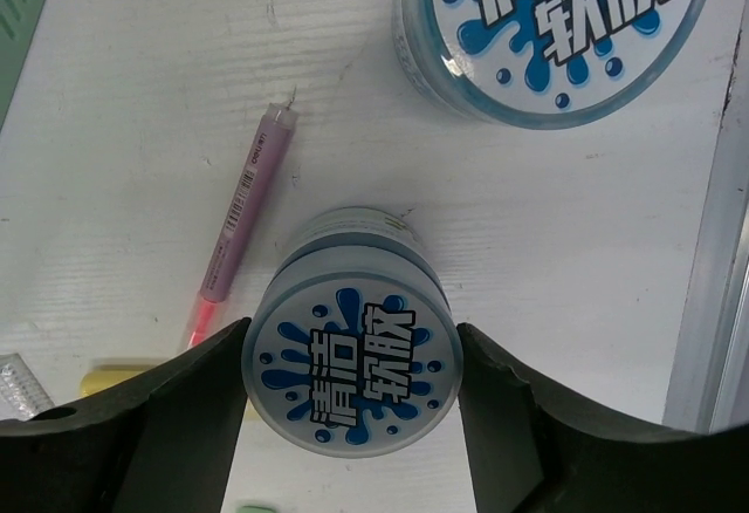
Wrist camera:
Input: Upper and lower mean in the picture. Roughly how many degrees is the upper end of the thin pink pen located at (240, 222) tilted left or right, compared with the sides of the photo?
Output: 21 degrees right
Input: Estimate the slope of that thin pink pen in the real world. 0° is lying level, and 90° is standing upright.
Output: 1 degree
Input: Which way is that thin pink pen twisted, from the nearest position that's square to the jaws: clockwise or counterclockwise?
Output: clockwise
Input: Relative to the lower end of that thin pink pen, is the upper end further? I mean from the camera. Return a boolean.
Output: false
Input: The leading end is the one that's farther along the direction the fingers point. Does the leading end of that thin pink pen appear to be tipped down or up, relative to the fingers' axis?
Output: up
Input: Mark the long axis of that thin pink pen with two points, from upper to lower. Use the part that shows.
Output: (289, 95) and (192, 349)
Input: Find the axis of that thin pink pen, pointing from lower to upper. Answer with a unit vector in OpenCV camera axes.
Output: x=0.43, y=-0.85, z=-0.29
